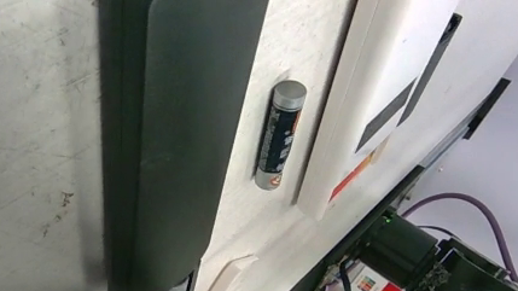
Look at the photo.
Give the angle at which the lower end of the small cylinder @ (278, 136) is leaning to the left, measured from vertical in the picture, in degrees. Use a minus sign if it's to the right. 16
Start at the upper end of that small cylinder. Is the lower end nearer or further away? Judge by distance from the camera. Further away
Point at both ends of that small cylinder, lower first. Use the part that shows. (263, 189) and (293, 80)
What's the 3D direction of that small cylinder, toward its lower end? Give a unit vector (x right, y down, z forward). x=-0.16, y=0.73, z=0.66
